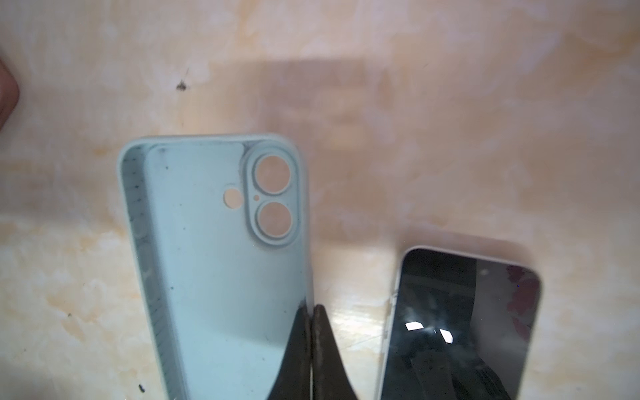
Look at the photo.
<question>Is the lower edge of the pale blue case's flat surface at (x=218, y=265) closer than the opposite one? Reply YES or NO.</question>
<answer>NO</answer>
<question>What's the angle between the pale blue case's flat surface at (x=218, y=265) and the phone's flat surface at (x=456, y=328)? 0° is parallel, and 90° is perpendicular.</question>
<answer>9°</answer>
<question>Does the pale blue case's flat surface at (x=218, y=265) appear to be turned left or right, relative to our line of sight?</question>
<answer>left</answer>
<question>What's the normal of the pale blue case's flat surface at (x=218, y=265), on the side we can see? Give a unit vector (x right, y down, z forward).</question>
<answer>x=-0.07, y=0.22, z=-0.97</answer>
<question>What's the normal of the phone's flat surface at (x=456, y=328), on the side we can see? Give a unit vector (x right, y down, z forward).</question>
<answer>x=-0.16, y=0.09, z=-0.98</answer>
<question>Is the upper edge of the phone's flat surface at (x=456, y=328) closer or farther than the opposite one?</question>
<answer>closer</answer>
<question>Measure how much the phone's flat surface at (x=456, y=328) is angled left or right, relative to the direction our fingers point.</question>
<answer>12° left</answer>
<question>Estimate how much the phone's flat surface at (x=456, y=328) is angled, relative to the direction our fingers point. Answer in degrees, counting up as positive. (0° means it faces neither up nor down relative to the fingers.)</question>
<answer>23</answer>
